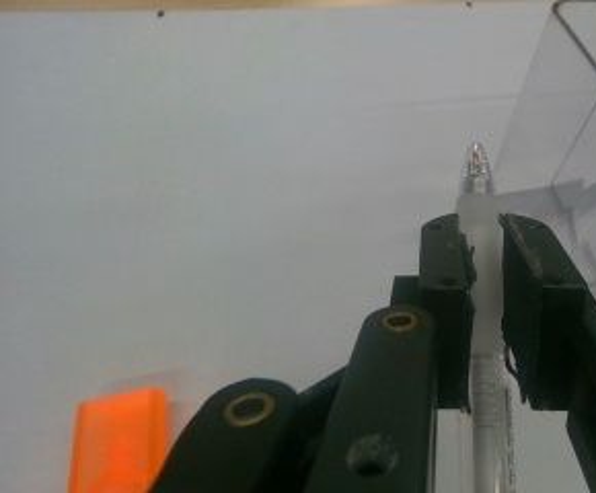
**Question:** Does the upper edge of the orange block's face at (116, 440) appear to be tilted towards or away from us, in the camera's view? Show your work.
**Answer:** Normal (right, down, forward): x=-0.07, y=-0.54, z=-0.84
Result: Away

